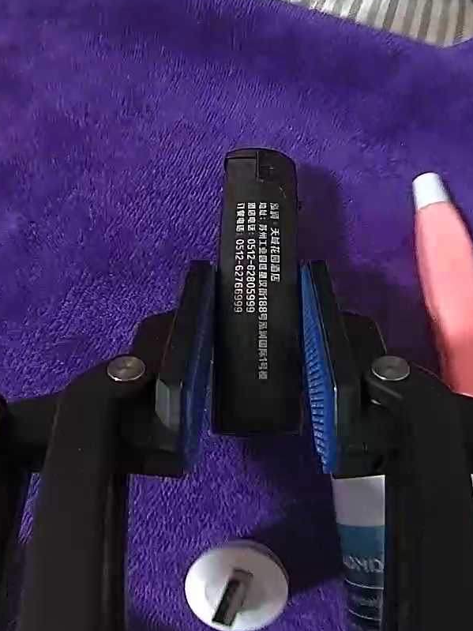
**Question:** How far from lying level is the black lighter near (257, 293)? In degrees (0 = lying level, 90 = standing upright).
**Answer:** 2 degrees.

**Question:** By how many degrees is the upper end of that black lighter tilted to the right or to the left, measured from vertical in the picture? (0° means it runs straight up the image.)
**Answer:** To the right by 1 degree.

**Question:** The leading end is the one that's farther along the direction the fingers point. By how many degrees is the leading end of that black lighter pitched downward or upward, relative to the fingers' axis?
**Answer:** Upward by 45 degrees.

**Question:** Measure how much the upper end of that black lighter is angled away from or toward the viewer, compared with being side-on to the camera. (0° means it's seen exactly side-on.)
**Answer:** Away from the viewer by 15 degrees.

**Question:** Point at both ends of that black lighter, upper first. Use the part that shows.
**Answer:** (260, 149) and (254, 435)

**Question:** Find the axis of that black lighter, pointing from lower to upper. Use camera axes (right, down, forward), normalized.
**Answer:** [0.04, -0.98, 0.19]

